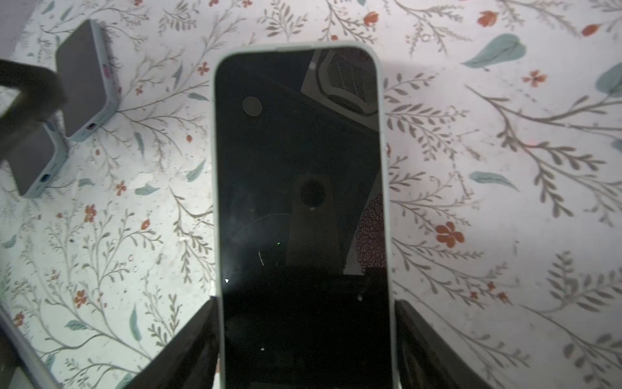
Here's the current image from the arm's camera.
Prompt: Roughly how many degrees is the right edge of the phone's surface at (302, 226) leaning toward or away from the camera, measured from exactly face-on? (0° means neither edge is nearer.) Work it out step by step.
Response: Normal (right, down, forward): x=0.00, y=-0.03, z=-1.00
Result: Toward the camera by 2 degrees.

